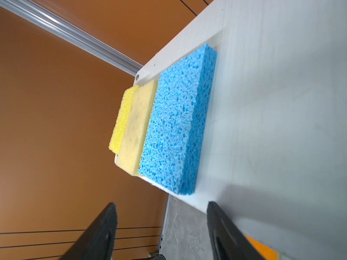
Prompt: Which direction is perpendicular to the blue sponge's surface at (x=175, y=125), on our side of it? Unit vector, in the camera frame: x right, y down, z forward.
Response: x=-0.76, y=-0.27, z=-0.59

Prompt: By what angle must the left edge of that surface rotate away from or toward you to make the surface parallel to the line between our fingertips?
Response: turn it toward me by 54 deg

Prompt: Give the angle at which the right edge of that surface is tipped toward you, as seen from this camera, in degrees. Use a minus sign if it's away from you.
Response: 52

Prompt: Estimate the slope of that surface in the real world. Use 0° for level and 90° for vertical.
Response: 2 deg

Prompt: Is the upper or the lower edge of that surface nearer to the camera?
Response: lower

